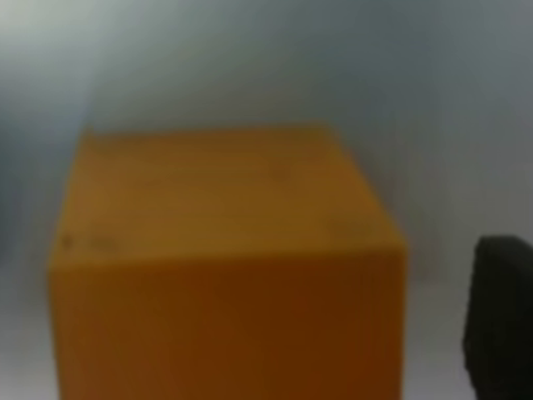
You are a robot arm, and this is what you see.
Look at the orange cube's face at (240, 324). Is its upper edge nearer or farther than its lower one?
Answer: Nearer.
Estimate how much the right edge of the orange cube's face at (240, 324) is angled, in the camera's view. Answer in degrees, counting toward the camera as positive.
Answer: -10
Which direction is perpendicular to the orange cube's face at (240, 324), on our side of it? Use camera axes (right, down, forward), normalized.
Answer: (0.18, 0.39, -0.91)
